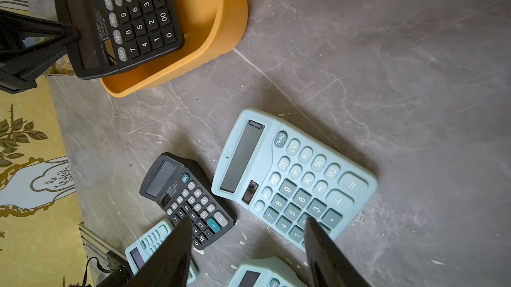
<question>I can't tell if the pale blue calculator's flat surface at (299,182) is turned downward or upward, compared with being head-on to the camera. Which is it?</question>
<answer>down</answer>
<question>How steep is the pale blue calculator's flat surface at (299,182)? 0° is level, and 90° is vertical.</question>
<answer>7°</answer>
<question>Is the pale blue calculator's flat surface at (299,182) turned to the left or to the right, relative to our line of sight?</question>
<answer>left</answer>
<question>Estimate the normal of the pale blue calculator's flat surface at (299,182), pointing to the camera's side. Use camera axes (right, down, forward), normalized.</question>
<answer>[-0.35, 0.35, -0.87]</answer>
